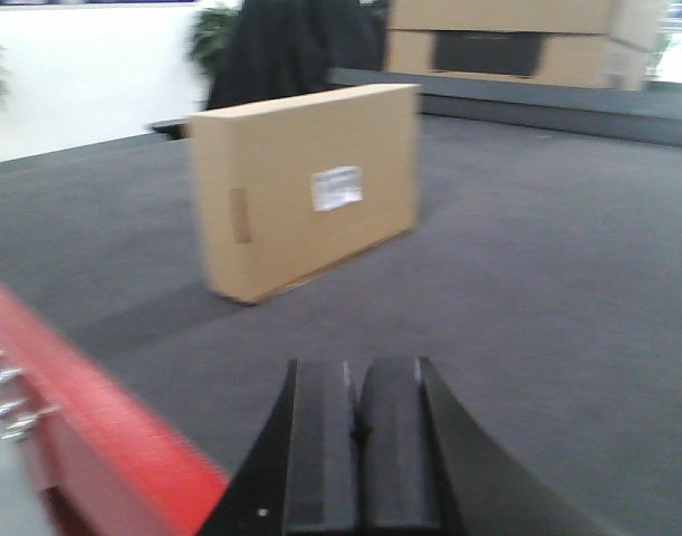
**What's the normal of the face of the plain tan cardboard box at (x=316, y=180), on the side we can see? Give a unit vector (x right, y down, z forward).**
[0.74, 0.30, -0.61]

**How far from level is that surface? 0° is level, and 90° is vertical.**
89°

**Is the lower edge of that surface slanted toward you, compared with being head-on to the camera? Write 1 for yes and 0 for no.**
0

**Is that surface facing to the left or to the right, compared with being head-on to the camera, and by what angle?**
46° to the right

